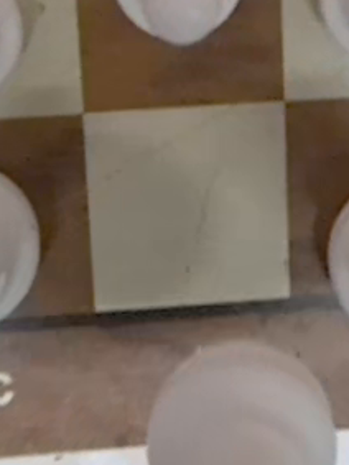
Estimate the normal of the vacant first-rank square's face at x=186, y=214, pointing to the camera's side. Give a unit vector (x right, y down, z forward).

[0.02, 0.38, -0.93]

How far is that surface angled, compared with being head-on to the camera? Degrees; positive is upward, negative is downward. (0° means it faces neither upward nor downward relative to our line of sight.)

-21

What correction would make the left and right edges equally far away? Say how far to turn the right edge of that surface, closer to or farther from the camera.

Turn it 2 deg closer to the camera.

